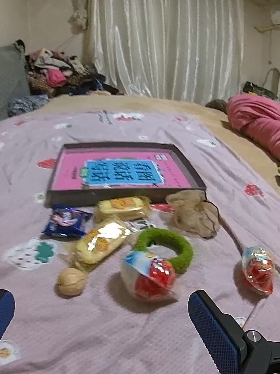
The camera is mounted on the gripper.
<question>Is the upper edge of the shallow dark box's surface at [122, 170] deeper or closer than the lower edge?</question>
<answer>Deeper</answer>
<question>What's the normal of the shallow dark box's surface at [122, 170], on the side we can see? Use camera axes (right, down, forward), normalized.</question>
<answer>(0.10, -0.83, -0.55)</answer>
